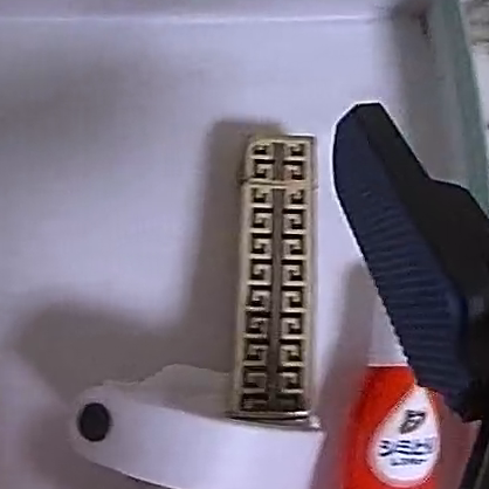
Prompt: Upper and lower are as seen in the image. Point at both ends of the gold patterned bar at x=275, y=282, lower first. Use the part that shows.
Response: x=267, y=426 and x=279, y=135

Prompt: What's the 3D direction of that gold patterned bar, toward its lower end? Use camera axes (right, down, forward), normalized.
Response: x=-0.03, y=0.96, z=-0.28

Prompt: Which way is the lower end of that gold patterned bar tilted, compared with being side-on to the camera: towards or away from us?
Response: towards

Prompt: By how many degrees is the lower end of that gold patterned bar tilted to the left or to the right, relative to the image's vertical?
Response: 2° left

